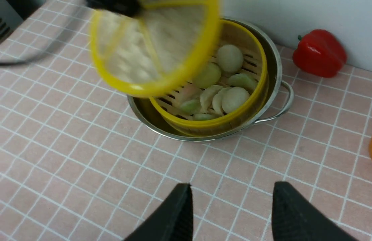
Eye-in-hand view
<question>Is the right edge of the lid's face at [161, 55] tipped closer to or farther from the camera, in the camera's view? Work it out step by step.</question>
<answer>Normal (right, down, forward): (-0.47, -0.18, -0.86)
Result: closer</answer>
